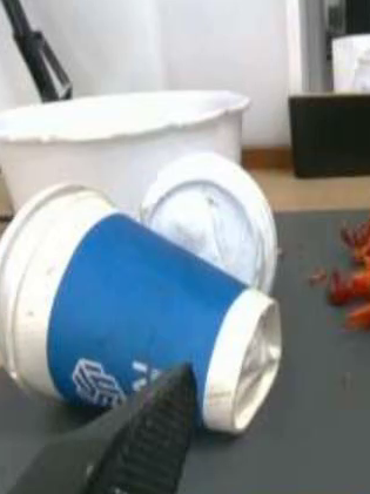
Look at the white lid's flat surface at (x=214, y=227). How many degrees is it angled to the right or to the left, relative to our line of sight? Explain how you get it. Normal (right, down, forward): (-0.15, 0.00, -0.99)
Result: To the left by 6°
